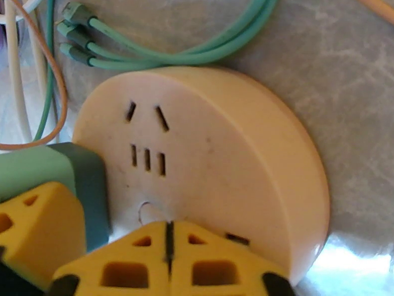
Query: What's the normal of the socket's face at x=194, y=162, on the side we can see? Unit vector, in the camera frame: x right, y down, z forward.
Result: (-0.60, 0.25, -0.76)
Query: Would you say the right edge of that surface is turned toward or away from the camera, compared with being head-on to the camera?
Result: Toward
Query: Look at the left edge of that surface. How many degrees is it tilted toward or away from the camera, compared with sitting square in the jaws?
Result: Away by 42°
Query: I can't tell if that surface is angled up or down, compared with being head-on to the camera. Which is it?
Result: Down
